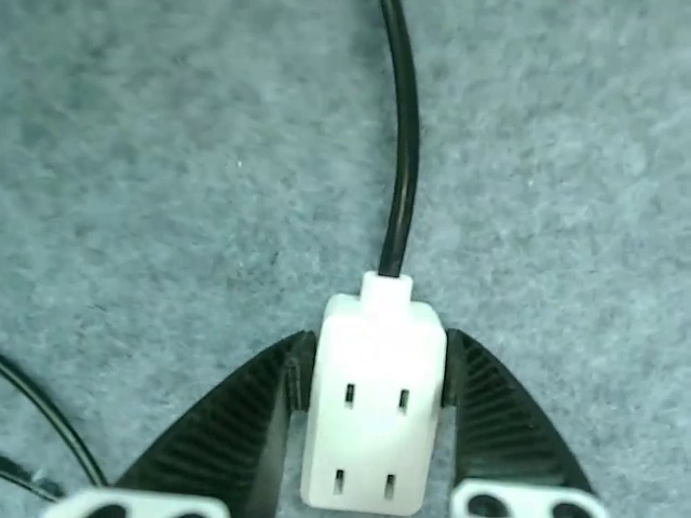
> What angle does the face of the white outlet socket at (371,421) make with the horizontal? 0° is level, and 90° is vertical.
8°
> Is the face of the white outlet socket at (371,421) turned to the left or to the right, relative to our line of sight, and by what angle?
1° left
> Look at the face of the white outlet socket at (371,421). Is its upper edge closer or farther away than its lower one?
closer
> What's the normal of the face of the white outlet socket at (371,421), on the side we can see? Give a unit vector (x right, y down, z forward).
[-0.06, 0.15, -0.99]
